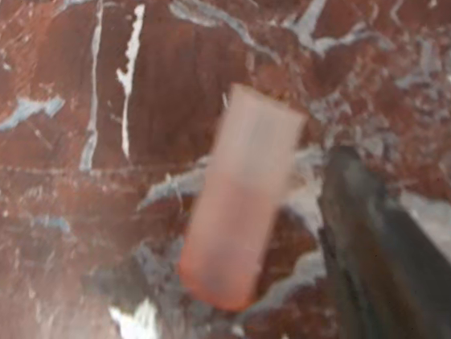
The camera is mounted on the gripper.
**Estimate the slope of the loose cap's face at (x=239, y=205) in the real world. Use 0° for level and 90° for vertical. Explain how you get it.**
Normal (right, down, forward): x=-0.11, y=0.21, z=-0.97
Up: x=-0.14, y=0.20, z=-0.97
Result: 2 deg

